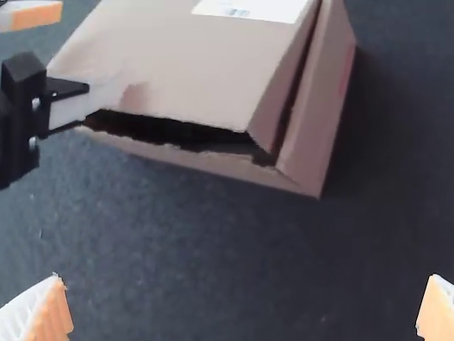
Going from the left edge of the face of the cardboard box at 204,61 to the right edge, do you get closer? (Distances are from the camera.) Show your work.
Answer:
Normal (right, down, forward): (-0.34, -0.43, -0.83)
Result: Yes
